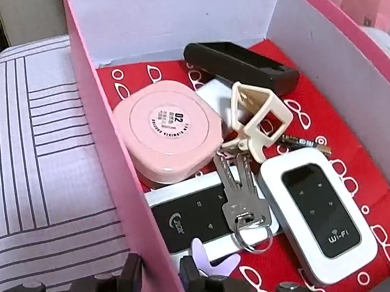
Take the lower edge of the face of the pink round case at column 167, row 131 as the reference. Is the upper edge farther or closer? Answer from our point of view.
farther
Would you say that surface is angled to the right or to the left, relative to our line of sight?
to the right
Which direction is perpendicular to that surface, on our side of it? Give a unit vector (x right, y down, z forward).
x=0.20, y=-0.52, z=-0.83
